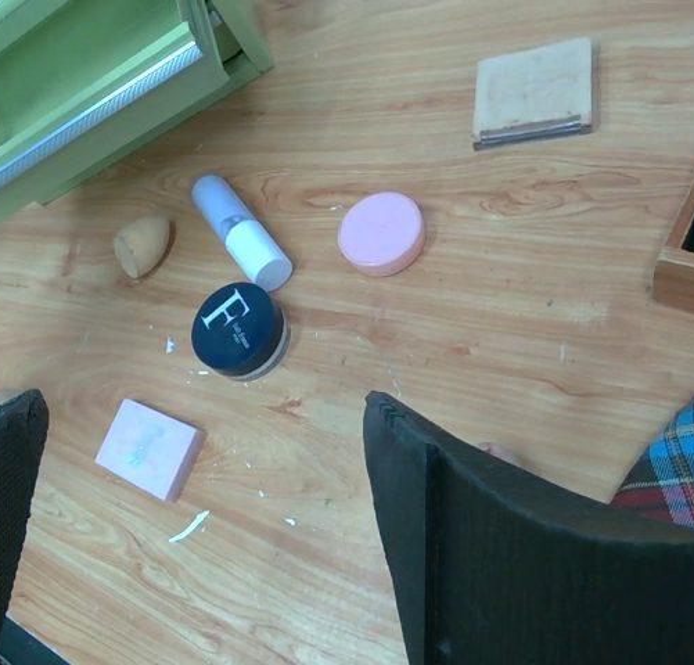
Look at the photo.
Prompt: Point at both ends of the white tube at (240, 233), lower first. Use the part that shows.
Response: (279, 287) and (200, 177)

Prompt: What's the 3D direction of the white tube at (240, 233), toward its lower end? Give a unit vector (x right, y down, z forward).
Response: [0.52, 0.70, -0.49]

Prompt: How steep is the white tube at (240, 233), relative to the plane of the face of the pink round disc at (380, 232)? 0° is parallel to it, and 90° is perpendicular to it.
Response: 1°

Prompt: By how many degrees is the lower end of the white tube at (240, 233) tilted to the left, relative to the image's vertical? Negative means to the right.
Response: -35

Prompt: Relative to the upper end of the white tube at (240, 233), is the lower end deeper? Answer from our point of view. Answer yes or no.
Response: no

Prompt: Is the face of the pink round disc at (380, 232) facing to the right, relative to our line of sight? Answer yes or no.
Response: no

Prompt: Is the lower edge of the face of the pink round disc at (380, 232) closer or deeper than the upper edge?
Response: closer

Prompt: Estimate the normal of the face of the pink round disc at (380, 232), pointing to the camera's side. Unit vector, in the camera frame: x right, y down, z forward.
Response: [-0.35, -0.37, -0.86]

